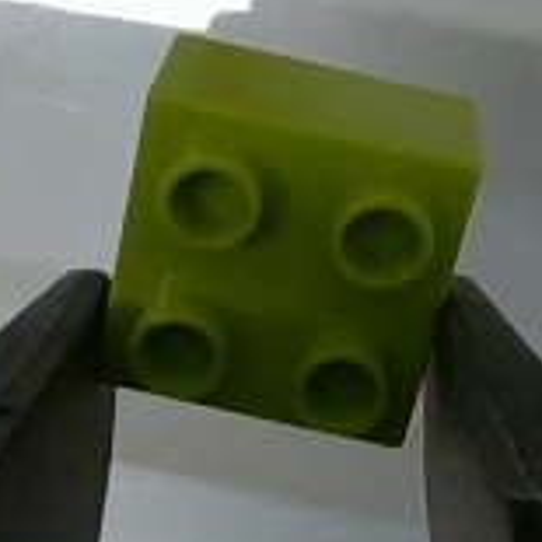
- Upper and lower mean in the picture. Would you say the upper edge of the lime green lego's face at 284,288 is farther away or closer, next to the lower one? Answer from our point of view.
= closer
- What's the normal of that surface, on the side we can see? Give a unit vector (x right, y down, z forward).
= x=-0.07, y=0.43, z=-0.90
